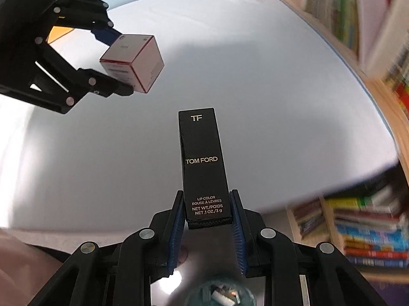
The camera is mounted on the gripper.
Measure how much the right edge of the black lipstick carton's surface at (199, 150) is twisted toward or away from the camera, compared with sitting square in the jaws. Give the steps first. Normal (right, down, forward): [-0.04, -0.38, -0.92]
Line between the fingertips: [1.00, 0.00, -0.01]
Result: toward by 2 degrees
